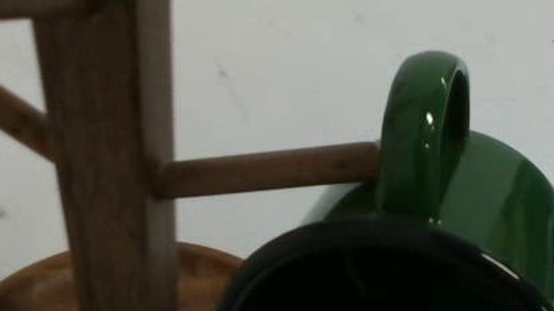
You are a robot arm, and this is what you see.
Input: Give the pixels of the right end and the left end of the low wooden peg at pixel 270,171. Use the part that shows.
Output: 380,160 and 153,182
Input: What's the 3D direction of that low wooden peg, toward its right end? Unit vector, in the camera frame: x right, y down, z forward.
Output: x=0.89, y=-0.11, z=-0.44
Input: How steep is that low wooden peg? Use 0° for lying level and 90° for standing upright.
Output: 31 deg
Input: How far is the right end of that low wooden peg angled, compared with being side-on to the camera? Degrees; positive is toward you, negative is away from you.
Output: 27
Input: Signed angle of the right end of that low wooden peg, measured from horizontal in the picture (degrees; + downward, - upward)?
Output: -5
